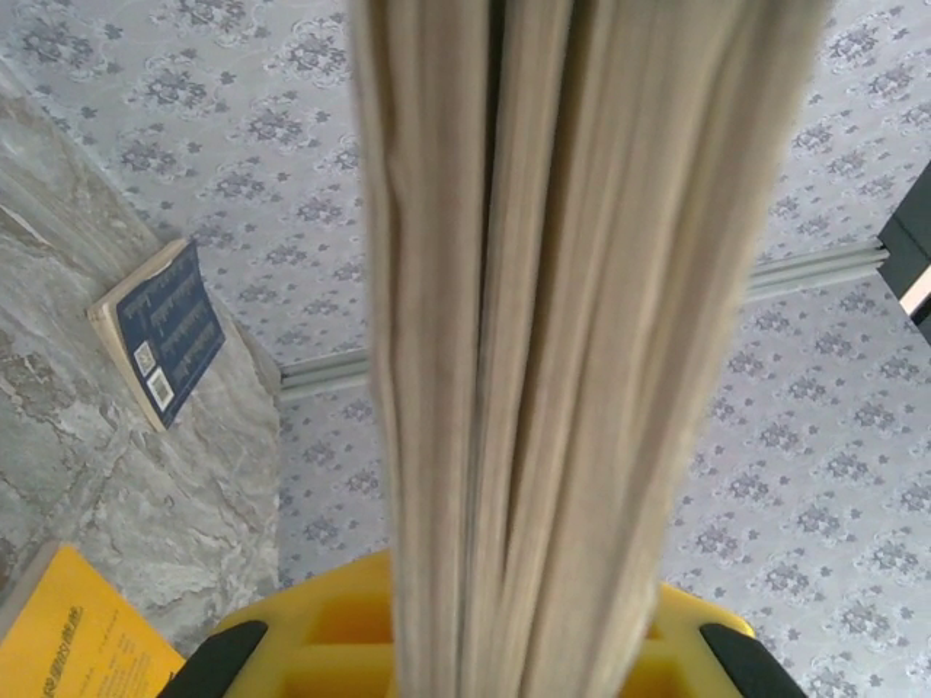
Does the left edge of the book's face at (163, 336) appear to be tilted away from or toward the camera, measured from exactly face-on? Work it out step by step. Normal (right, down, forward): [1.00, -0.10, -0.02]
Result: Toward
